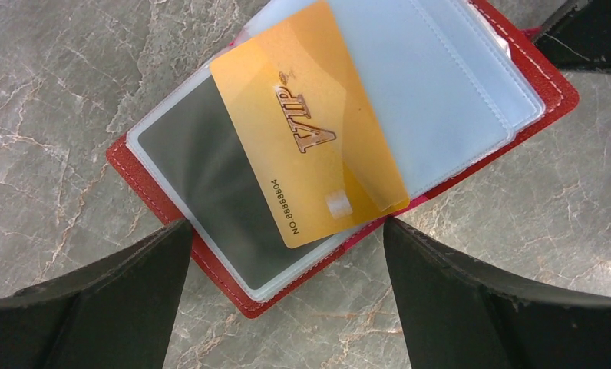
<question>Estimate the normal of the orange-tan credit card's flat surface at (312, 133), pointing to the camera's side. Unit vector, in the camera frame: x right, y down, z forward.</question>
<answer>x=-0.13, y=0.13, z=-0.98</answer>
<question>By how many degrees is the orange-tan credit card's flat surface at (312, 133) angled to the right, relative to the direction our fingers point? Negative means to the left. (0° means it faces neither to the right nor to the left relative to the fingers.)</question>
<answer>-14</answer>
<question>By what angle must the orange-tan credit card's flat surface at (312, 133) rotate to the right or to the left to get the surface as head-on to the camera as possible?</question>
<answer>Turn it 7° right</answer>
